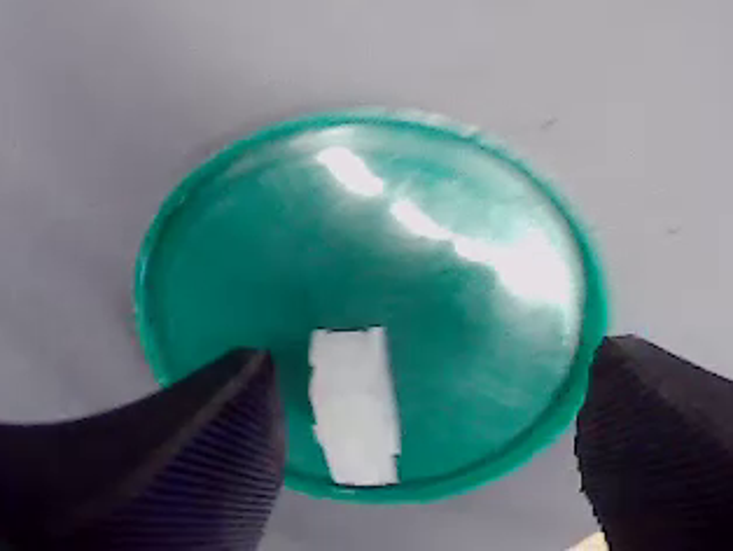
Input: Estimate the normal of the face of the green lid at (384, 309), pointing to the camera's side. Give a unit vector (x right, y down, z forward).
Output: (-0.02, 0.29, -0.96)
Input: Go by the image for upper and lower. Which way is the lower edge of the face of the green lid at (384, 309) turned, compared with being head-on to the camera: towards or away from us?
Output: away
